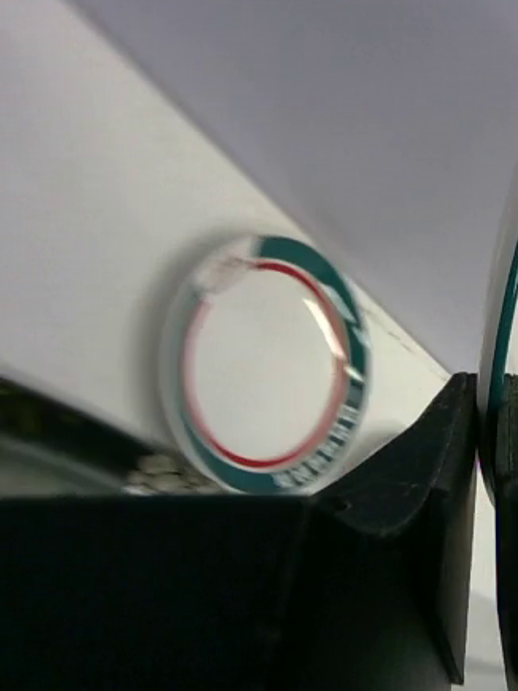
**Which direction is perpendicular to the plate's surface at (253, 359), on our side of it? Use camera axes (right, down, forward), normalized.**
(0.66, -0.04, -0.75)

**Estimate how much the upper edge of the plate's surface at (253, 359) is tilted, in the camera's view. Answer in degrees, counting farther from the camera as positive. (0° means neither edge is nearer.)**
2

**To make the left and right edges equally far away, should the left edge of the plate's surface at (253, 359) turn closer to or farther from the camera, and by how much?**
Turn it farther from the camera by 41°

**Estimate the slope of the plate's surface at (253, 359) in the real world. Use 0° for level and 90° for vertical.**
1°

